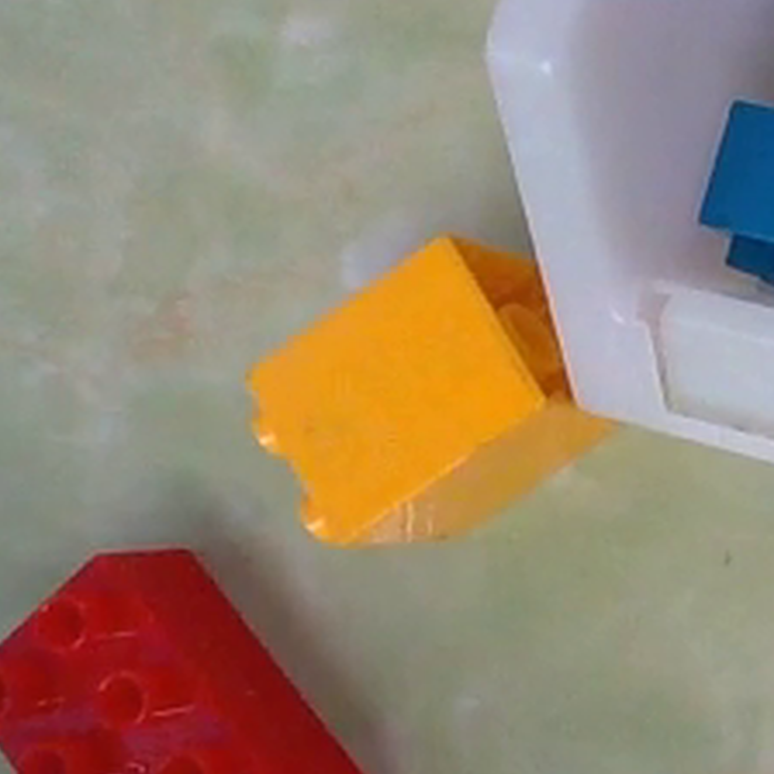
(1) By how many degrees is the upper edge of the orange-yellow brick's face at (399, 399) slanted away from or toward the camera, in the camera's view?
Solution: Away from the camera by 5 deg
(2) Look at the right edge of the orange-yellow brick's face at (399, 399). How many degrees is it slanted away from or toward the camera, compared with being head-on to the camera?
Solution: Toward the camera by 33 deg
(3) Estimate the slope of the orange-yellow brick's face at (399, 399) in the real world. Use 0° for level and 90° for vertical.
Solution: 1 deg
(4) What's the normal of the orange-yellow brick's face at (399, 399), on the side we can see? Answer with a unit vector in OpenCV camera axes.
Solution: (-0.55, -0.08, -0.83)
